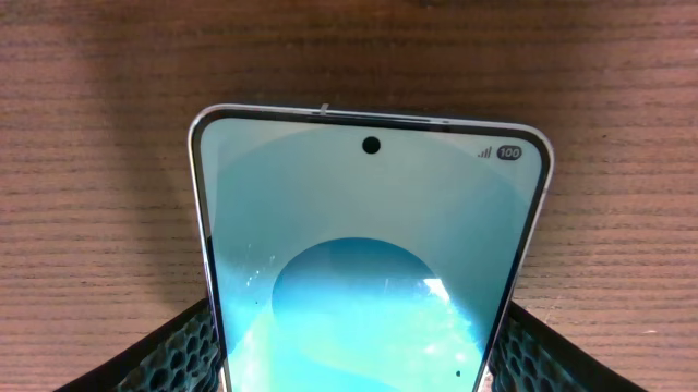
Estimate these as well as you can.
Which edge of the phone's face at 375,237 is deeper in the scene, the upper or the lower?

Lower

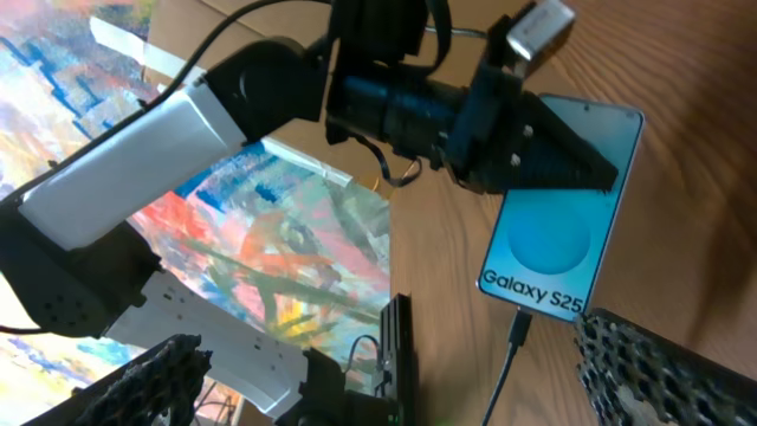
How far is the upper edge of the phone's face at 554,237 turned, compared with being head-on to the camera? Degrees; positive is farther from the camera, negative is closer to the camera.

5

